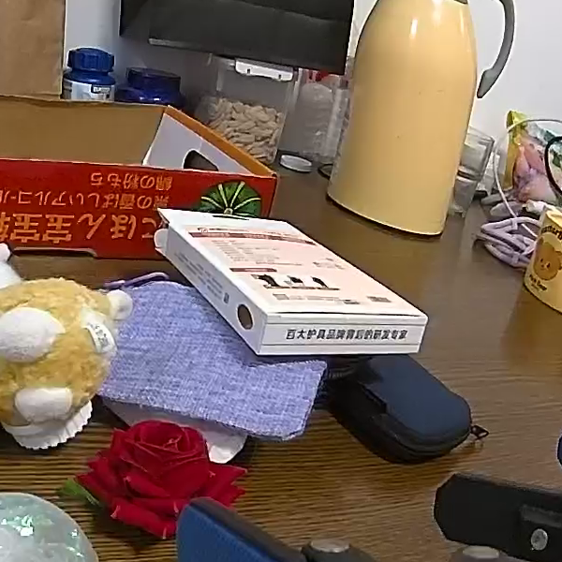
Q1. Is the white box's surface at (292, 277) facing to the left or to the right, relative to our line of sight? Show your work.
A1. Normal (right, down, forward): x=0.20, y=-0.93, z=-0.32
Result: Right

